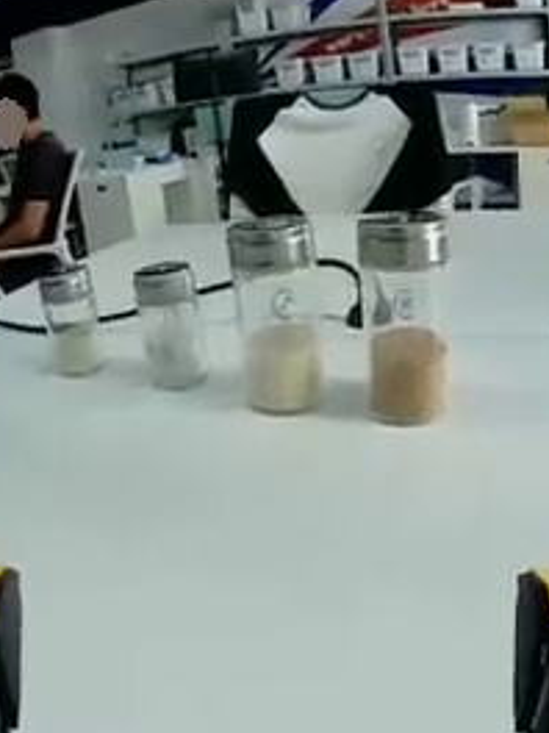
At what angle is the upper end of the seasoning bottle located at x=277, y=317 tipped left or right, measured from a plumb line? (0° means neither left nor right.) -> right by 1 degree
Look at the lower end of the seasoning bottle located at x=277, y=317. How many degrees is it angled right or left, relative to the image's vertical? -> right by 6 degrees
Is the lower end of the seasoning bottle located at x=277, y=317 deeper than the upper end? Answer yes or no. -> yes
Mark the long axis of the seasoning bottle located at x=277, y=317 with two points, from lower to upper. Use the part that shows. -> x=287, y=413 and x=267, y=220
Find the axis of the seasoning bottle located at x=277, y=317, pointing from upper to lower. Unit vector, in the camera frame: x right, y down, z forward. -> (0.10, 0.92, 0.38)
